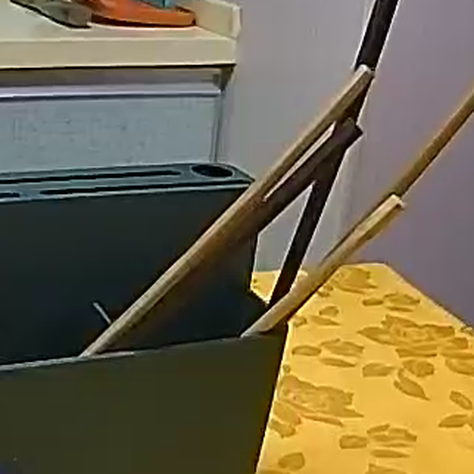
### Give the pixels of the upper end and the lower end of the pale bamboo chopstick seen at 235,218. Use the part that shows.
375,71 and 91,362

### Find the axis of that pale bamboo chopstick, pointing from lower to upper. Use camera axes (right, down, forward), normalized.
[0.70, -0.69, -0.19]

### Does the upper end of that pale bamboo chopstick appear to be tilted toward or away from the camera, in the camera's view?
toward the camera

